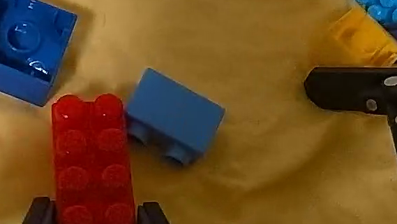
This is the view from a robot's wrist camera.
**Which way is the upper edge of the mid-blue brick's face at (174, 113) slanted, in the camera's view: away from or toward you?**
Away

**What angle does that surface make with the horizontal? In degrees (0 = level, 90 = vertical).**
5°

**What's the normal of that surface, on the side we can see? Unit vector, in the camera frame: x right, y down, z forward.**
(0.32, -0.42, -0.85)

